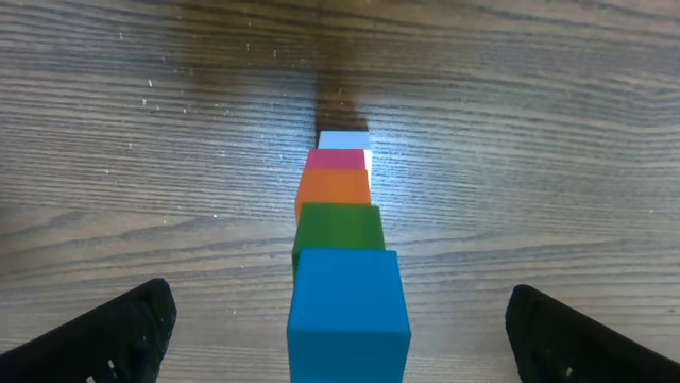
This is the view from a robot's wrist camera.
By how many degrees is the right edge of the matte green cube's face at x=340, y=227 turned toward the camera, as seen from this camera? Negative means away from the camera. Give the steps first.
Normal (right, down, forward): [-0.06, -0.74, -0.67]
Result: 4

